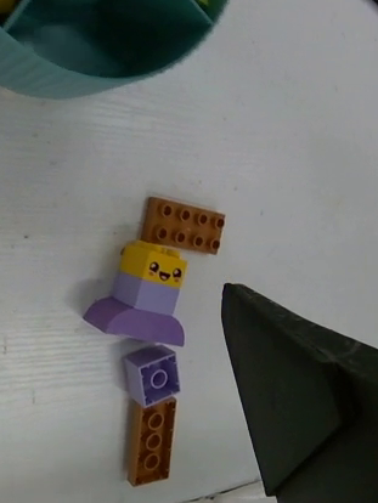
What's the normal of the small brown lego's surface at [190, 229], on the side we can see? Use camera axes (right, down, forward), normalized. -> [0.59, 0.13, -0.80]
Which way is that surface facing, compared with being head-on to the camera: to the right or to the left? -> to the right
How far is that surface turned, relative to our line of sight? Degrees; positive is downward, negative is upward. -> 6
